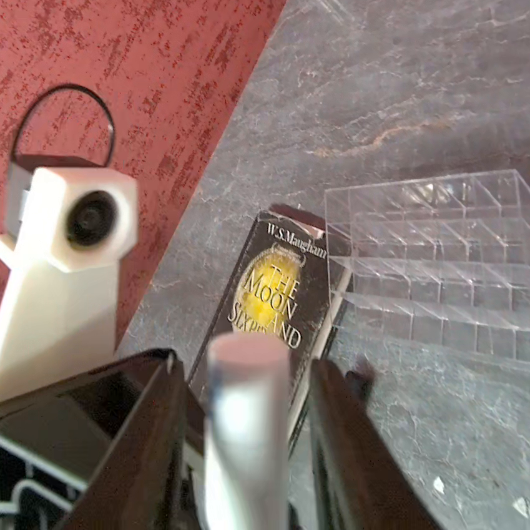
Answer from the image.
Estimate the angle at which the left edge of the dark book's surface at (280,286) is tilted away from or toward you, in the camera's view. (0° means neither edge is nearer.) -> Away by 45°
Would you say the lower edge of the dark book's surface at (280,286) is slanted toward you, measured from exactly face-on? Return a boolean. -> True
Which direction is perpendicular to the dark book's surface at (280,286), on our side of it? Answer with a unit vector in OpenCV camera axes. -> x=-0.70, y=-0.30, z=-0.64
